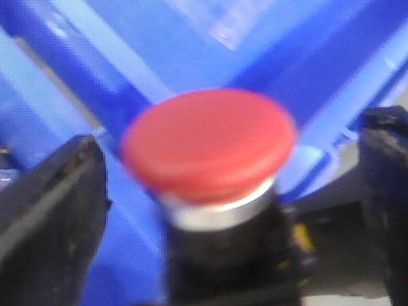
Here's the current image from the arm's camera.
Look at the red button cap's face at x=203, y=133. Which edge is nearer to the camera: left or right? right
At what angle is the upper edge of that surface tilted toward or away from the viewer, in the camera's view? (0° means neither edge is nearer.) away by 47°
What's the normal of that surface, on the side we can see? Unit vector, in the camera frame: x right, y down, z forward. x=-0.12, y=-0.70, z=-0.71
